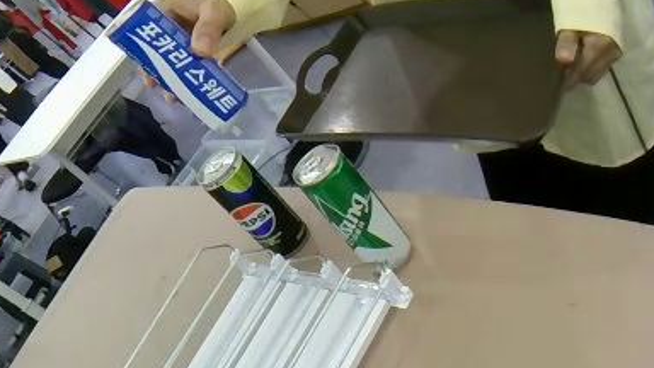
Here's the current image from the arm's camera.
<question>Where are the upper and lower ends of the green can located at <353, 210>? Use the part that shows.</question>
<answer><306, 155> and <399, 266></answer>
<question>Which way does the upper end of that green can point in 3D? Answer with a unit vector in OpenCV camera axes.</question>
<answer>(-0.61, -0.70, -0.37)</answer>
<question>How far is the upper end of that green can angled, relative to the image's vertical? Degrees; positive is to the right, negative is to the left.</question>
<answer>-40</answer>
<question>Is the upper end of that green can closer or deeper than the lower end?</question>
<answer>Closer.</answer>
